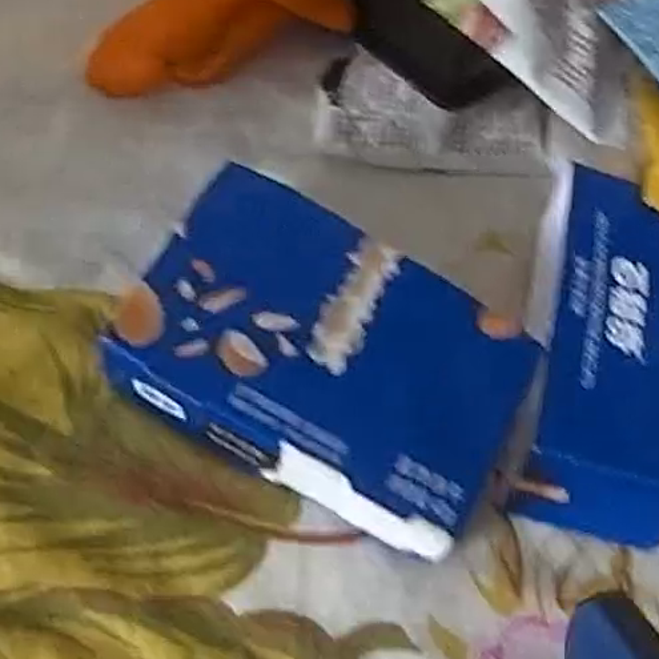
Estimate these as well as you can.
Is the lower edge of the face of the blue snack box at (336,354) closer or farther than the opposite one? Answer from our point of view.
Closer.
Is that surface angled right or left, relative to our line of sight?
Right.
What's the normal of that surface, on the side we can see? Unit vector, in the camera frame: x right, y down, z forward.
[0.21, -0.42, -0.88]
